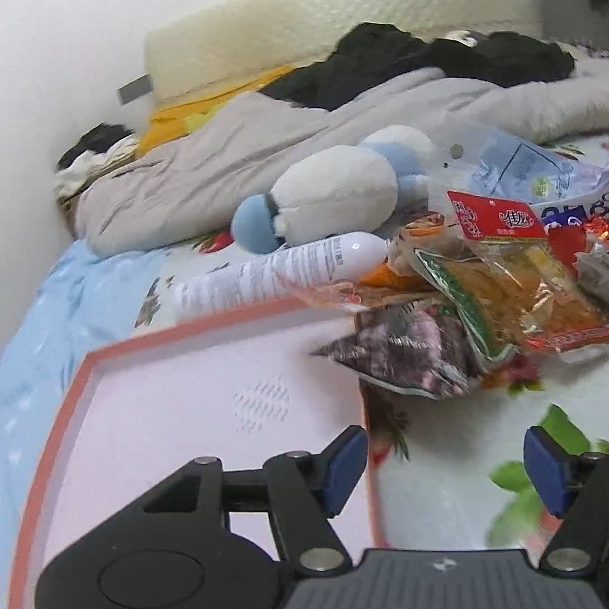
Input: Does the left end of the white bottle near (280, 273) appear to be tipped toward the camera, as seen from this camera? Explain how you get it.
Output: Ends: left (174, 305); right (387, 246)
Axis, right to left (right, down, forward): (-0.95, 0.23, 0.21)
Result: No
